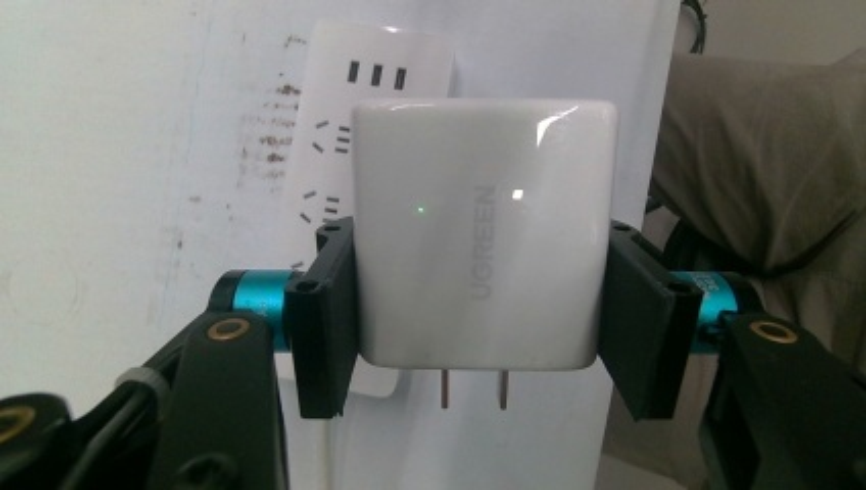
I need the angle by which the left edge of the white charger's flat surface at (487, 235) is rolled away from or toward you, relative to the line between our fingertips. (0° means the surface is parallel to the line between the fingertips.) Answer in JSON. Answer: {"direction": "away", "degrees": 3}
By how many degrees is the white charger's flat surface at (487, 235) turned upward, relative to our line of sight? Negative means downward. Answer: -11
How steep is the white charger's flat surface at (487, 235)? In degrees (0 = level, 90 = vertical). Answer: 13 degrees
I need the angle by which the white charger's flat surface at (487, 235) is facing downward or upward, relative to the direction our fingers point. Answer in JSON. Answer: {"direction": "up", "degrees": 7}
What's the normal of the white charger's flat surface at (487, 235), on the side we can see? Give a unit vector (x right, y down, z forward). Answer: x=-0.05, y=0.20, z=-0.98
